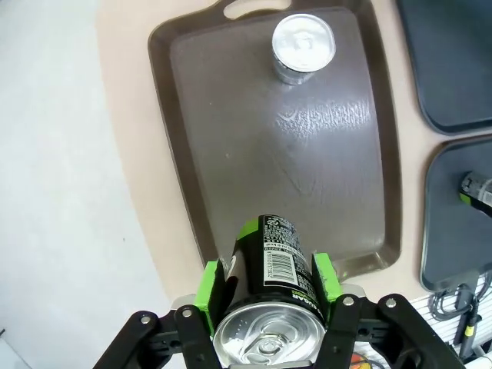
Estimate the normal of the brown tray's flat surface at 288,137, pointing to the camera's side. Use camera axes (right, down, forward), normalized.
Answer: x=-0.08, y=0.28, z=-0.96
